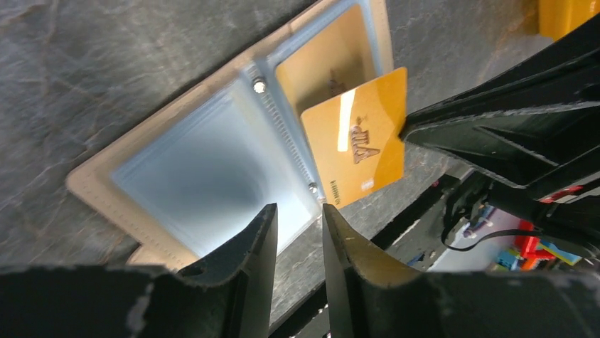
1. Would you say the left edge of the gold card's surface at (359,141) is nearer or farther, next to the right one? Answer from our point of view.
nearer
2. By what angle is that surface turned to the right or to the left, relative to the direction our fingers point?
19° to the right
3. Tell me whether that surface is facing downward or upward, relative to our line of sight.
downward
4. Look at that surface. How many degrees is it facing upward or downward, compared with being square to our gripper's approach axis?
7° upward
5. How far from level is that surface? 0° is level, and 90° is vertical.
23°
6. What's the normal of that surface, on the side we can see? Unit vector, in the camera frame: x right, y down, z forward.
(0.32, 0.64, -0.70)
